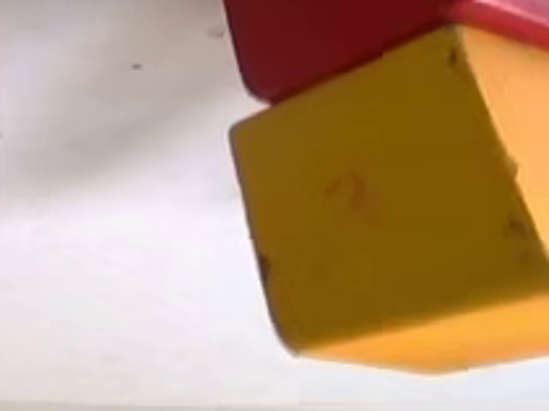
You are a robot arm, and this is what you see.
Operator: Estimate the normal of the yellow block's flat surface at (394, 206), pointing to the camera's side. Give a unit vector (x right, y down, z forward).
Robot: x=-0.64, y=-0.08, z=-0.77
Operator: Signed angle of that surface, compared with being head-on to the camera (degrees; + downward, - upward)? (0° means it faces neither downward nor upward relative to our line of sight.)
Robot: -5
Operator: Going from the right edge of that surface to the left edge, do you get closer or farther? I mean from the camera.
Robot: Farther.
